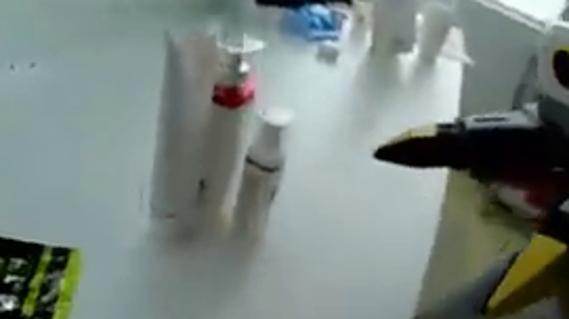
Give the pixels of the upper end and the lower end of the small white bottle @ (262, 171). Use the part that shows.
(278, 108) and (245, 234)
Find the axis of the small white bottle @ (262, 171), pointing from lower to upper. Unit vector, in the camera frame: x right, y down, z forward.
x=0.24, y=-0.85, z=-0.46
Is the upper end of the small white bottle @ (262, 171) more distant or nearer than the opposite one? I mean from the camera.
Nearer
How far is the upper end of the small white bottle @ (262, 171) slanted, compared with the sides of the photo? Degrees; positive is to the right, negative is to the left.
15
